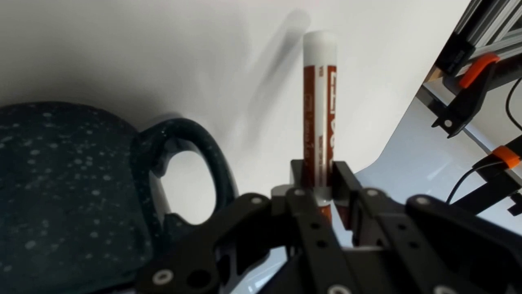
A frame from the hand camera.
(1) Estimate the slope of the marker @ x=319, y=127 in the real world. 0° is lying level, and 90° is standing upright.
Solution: 41 degrees
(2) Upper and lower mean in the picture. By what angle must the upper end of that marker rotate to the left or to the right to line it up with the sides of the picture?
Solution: 0 degrees
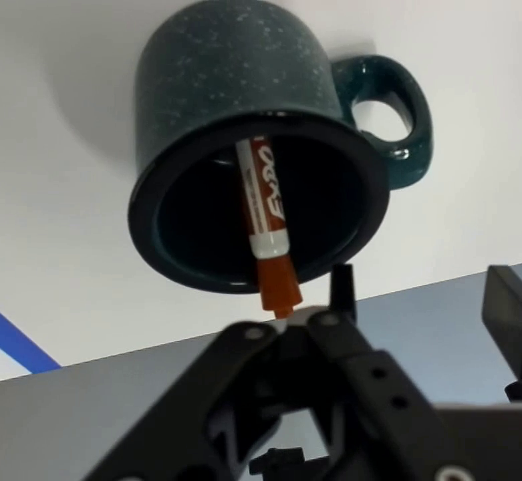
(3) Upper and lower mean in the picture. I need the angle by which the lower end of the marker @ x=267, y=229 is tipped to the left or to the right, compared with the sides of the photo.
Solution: right by 9 degrees
